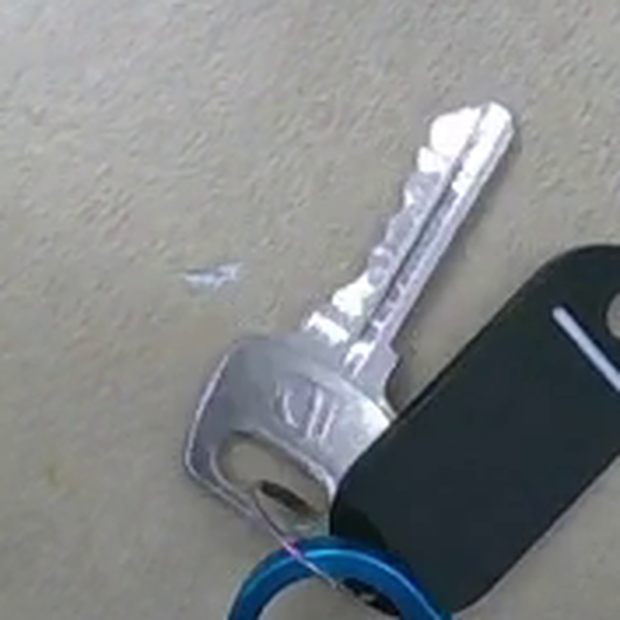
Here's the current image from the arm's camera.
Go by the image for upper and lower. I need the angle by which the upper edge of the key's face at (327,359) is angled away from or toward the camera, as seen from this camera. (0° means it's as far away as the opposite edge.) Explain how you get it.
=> Normal (right, down, forward): x=-0.11, y=0.11, z=-0.99
Result: 8° toward.
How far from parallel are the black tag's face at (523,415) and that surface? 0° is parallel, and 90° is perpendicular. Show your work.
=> Normal (right, down, forward): x=0.01, y=0.11, z=-0.99
Other normal: x=-0.11, y=0.11, z=-0.99
Result: 7°.
